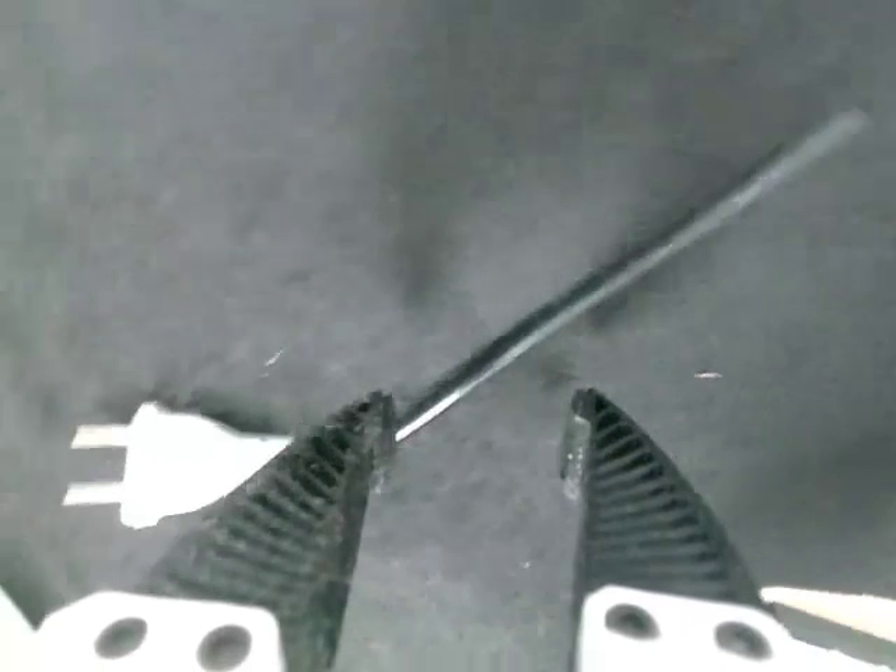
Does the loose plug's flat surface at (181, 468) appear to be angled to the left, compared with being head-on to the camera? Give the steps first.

Normal (right, down, forward): [-0.08, 0.47, -0.88]
Result: yes

